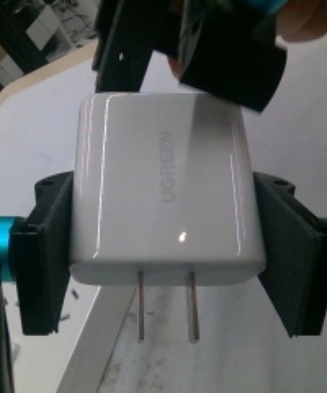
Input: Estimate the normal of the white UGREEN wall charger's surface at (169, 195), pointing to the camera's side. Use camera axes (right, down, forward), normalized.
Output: x=0.05, y=-0.38, z=-0.92
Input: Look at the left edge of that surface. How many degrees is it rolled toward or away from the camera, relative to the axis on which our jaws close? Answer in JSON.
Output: {"direction": "away", "degrees": 2}
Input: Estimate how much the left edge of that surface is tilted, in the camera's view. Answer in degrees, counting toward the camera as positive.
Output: 4
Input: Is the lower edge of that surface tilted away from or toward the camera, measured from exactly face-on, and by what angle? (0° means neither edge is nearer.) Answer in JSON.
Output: {"direction": "toward", "degrees": 23}
